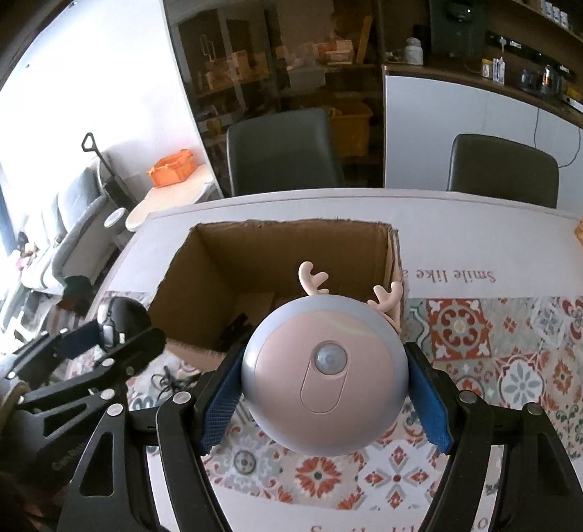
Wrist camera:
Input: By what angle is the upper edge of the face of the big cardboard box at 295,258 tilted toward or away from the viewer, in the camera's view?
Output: toward by 50°
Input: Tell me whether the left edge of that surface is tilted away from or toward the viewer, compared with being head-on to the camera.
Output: away
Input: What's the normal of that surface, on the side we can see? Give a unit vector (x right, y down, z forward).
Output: [-0.22, 0.77, -0.60]
